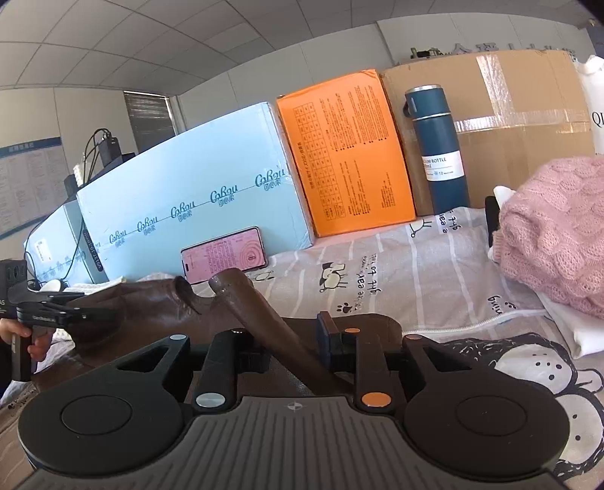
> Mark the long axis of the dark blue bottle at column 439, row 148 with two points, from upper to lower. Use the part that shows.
column 419, row 86 and column 453, row 211
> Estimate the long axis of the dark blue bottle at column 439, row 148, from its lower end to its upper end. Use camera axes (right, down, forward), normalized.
x=-0.31, y=-0.91, z=-0.25
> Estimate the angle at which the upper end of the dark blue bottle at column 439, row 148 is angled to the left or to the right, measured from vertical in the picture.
to the left by 15°
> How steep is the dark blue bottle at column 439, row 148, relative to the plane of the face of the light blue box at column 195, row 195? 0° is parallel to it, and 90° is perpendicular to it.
0°
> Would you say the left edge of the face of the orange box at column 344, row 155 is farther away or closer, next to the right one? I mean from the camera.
farther away
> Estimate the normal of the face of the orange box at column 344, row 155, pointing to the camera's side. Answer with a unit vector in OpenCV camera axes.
x=-0.33, y=0.35, z=-0.88
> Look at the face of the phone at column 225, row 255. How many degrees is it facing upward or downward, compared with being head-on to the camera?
upward by 7°
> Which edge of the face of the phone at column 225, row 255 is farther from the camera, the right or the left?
the left edge
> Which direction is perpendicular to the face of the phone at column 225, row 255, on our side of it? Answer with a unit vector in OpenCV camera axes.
x=-0.12, y=-0.15, z=-0.98
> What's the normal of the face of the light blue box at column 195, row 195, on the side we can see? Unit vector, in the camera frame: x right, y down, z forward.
x=0.00, y=0.27, z=-0.96
